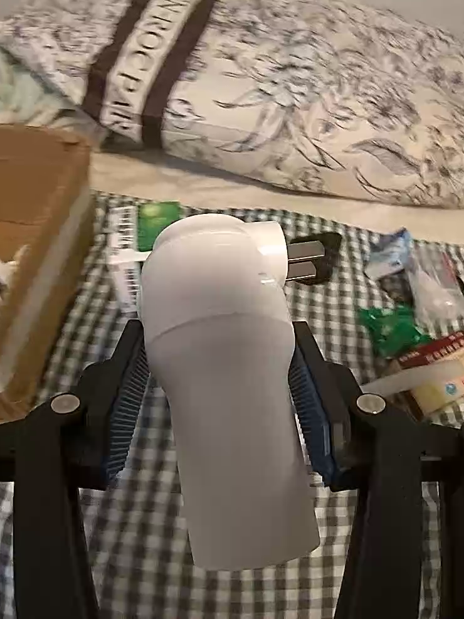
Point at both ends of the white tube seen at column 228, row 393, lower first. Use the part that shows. column 265, row 566 and column 195, row 216
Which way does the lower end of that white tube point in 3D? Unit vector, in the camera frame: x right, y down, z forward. (0.20, 0.93, -0.30)
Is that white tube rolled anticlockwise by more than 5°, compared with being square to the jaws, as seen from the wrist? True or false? True.
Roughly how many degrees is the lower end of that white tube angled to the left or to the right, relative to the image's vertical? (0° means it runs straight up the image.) Right by 11°.
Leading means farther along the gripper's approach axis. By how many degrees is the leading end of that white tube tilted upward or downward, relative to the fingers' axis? Up by 45°.
